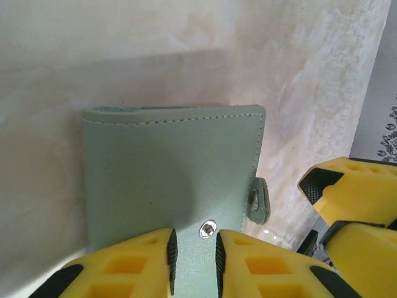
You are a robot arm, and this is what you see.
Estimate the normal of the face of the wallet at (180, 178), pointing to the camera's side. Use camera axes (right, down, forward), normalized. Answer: [0.56, 0.30, -0.77]
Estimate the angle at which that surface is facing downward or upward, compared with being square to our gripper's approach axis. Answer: up by 5 degrees
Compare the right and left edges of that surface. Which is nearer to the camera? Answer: left
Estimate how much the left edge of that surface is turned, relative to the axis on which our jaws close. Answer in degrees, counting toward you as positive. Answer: 33
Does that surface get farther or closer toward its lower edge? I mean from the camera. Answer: farther
